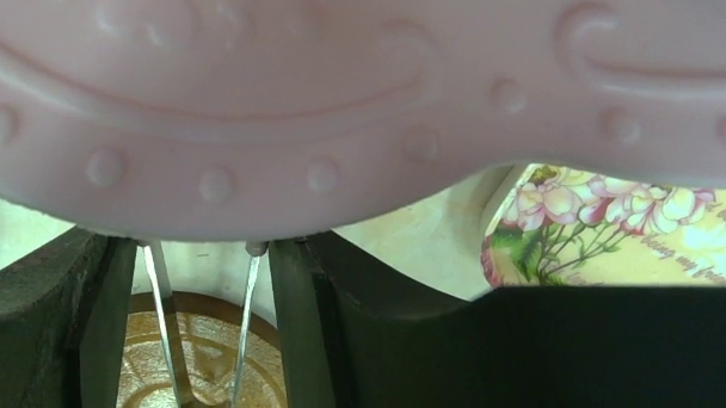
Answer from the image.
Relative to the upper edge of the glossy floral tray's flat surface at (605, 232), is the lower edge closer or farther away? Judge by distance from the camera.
farther away
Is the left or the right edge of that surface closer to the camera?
left
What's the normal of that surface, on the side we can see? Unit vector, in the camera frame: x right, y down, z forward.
x=0.20, y=0.44, z=-0.88
